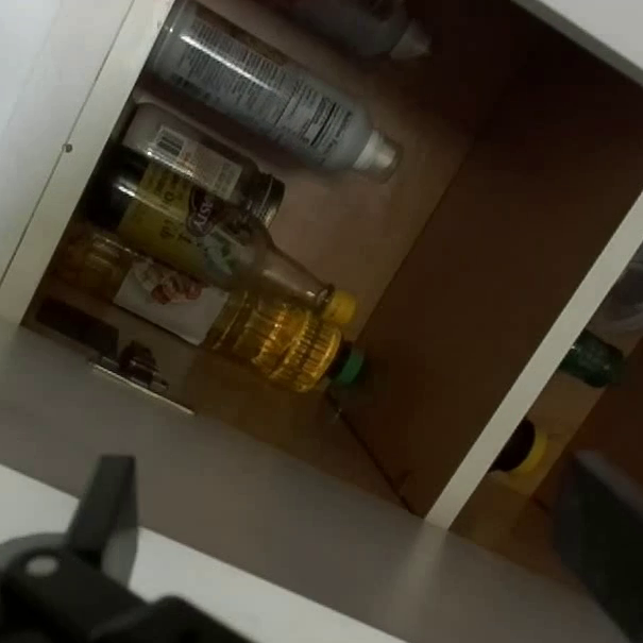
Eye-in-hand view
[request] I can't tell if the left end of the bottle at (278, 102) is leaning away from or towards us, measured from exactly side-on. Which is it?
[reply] Towards.
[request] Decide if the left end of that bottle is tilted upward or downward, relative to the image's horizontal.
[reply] Up.
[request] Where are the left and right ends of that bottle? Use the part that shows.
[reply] (159, 32) and (393, 169)
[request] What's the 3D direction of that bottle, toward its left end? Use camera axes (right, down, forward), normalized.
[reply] [-0.84, -0.45, -0.32]
